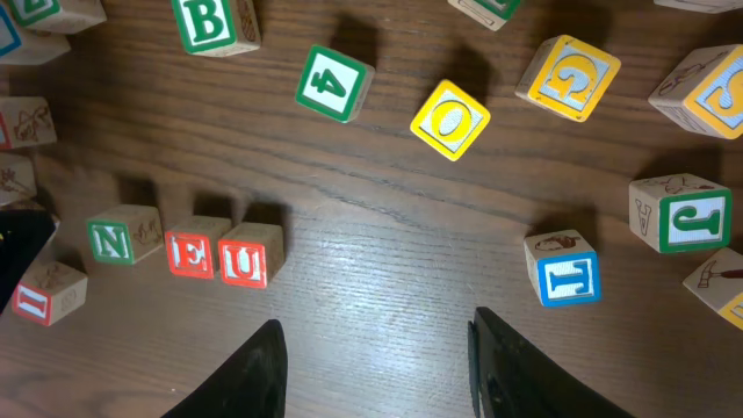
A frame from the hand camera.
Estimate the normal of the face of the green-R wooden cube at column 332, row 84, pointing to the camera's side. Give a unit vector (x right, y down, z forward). (-0.15, 0.32, -0.93)
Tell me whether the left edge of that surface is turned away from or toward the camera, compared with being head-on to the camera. Away.
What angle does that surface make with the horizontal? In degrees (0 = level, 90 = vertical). 0 degrees.
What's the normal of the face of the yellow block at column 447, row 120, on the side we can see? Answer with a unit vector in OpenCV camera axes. (-0.15, 0.31, -0.94)
